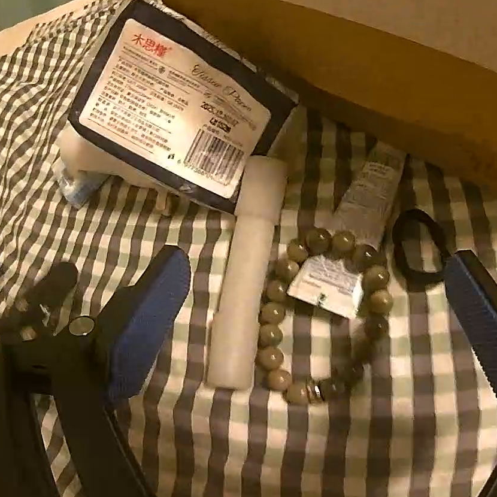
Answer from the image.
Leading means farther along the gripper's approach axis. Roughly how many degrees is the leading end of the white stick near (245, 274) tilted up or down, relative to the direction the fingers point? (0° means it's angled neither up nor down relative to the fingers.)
Up by 45°.
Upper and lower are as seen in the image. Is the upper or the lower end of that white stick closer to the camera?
The lower end.
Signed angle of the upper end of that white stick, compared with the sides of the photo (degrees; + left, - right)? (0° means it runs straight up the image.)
-11
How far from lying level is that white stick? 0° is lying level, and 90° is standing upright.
8°.
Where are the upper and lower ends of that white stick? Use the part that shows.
(269, 157) and (225, 389)
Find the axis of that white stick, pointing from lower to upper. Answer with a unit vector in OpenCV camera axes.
(0.20, -0.95, 0.24)
